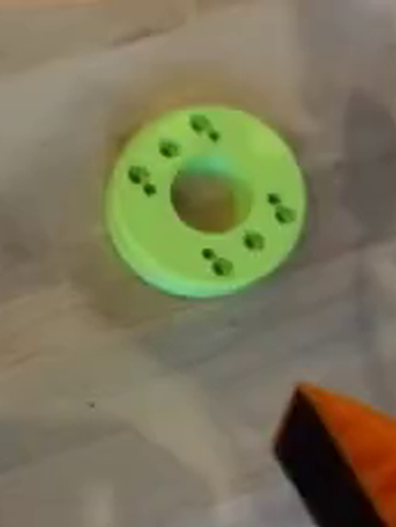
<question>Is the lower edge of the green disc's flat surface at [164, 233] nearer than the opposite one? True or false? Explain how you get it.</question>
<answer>Normal (right, down, forward): [0.36, -0.41, -0.84]
Result: True</answer>
